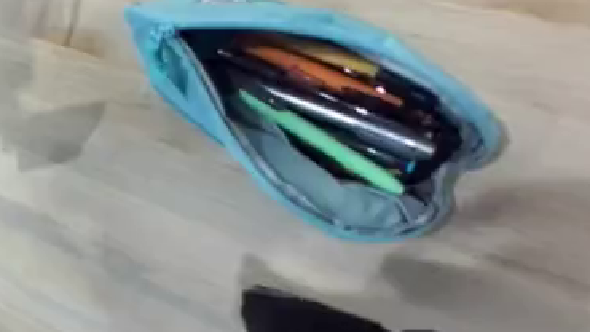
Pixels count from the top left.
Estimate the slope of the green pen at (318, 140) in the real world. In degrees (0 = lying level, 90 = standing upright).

2 degrees

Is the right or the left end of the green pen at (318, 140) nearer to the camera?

The right end

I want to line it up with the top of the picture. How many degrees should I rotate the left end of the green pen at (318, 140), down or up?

Turn it down by 31 degrees

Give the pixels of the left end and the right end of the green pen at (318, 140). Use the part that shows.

(238, 91) and (403, 191)

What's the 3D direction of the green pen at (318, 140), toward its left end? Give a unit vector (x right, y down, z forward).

[-0.82, -0.55, 0.16]

